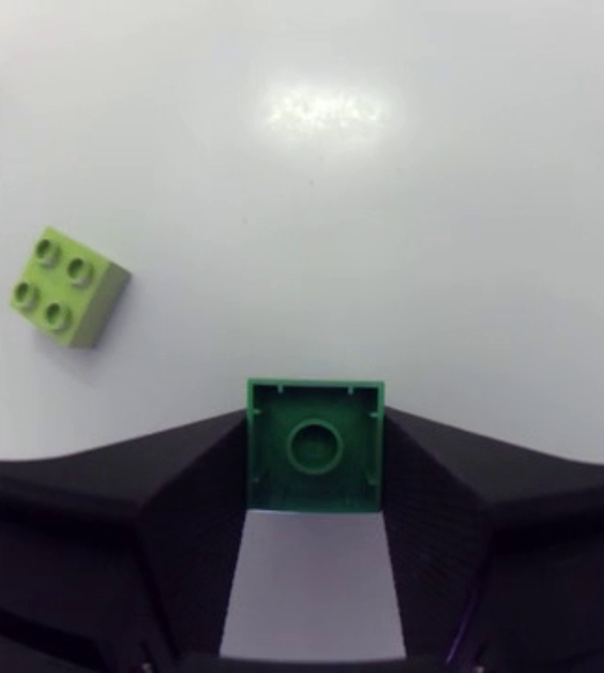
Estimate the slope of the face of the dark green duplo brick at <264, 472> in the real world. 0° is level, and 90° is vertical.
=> 2 degrees
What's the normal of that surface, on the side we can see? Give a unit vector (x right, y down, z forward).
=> [-0.02, -0.06, -1.00]
